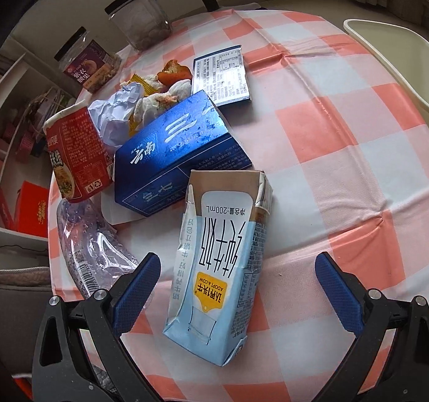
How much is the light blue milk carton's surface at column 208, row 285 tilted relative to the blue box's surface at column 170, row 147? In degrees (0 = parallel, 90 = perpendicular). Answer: 9 deg
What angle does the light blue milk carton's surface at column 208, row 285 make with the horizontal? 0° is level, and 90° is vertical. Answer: 11 deg
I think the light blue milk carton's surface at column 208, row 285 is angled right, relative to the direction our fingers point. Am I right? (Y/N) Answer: N
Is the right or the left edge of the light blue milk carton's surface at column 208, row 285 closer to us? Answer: the right edge
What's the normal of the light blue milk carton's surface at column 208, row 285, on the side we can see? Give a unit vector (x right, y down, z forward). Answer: x=-0.54, y=-0.26, z=-0.80
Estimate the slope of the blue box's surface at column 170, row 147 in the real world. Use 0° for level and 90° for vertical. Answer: 2 deg
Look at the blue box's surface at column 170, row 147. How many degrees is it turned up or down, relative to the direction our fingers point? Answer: 28 deg up
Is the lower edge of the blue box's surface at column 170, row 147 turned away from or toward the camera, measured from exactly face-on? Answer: toward the camera
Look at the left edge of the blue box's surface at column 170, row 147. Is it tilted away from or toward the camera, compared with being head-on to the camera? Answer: away from the camera
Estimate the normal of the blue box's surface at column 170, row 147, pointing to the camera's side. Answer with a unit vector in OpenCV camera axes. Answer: x=-0.41, y=-0.23, z=-0.88
